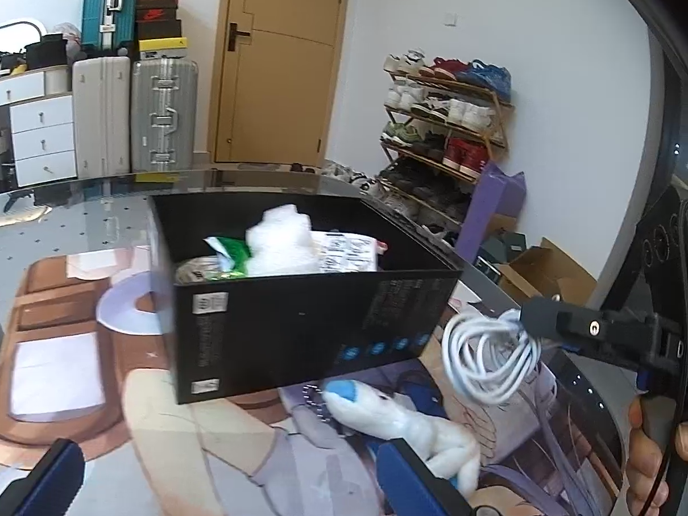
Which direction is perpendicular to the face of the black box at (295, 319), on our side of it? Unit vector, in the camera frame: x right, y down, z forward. [0.52, 0.48, -0.71]
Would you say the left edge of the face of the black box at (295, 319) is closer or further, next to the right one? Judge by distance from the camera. closer
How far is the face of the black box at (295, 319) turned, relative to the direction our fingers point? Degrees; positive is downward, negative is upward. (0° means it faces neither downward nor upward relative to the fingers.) 27
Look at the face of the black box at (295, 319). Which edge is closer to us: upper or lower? the upper edge
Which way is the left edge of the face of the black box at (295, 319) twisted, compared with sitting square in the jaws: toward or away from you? toward me
